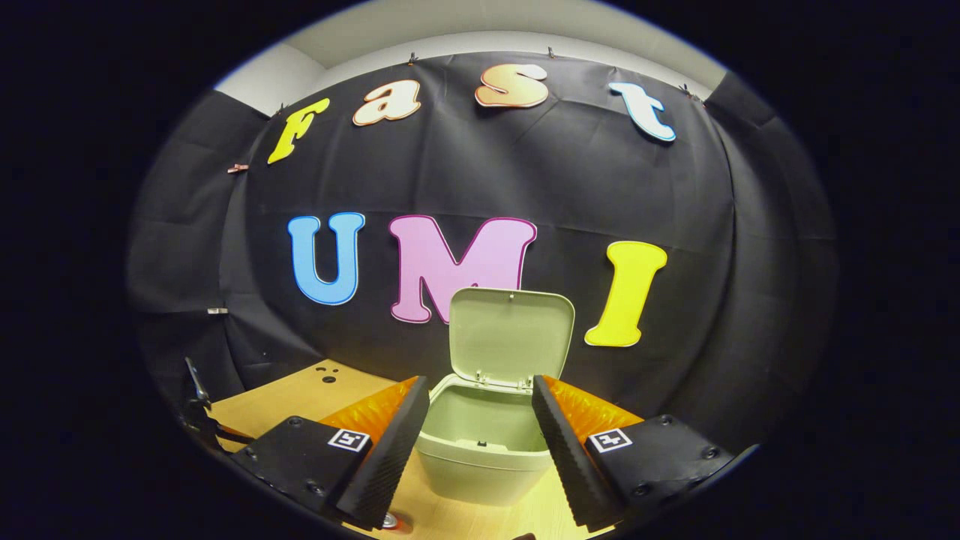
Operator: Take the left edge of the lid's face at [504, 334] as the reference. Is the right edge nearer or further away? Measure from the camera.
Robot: Nearer
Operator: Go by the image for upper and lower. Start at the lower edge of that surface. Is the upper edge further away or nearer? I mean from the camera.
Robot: Nearer
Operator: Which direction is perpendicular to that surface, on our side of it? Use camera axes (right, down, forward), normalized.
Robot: (-0.28, 0.16, -0.95)
